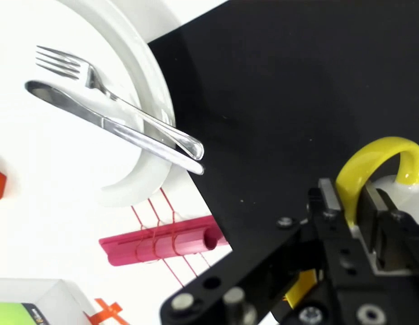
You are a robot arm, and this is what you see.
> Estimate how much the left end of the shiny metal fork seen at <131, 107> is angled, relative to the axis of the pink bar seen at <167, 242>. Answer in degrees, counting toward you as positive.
5
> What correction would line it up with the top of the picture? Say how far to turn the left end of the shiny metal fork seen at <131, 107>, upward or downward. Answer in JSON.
{"turn": "down", "degrees": 33}
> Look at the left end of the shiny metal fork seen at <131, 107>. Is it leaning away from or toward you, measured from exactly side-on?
away
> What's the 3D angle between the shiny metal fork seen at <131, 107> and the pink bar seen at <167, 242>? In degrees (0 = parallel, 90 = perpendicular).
49°
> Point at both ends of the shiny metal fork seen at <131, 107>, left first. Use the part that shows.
<37, 45> and <203, 154>
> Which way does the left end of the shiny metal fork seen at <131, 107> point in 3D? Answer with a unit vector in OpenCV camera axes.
(-0.78, -0.54, 0.31)
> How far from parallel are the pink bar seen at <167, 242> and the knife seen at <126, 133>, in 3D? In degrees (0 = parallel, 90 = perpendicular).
41°
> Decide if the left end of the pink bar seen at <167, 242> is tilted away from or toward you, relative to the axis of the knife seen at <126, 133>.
away
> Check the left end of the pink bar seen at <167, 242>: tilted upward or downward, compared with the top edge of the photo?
down
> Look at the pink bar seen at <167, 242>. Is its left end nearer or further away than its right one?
further away
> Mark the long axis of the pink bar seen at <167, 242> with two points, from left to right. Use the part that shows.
<100, 257> and <225, 229>
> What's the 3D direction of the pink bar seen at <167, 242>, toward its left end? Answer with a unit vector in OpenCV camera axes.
(-0.80, 0.26, 0.53)
